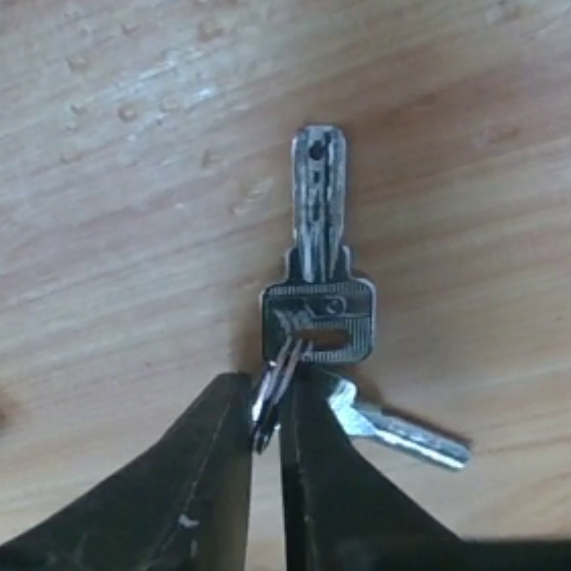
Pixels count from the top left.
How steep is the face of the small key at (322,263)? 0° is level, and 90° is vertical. 4 degrees
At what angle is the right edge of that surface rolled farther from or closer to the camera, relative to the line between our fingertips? closer to the camera by 7 degrees
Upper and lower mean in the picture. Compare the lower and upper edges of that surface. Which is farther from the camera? the lower edge
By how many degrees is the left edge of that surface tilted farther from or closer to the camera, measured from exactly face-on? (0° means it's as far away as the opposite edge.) farther from the camera by 7 degrees
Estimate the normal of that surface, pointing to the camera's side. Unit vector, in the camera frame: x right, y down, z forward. (-0.14, 0.52, -0.85)
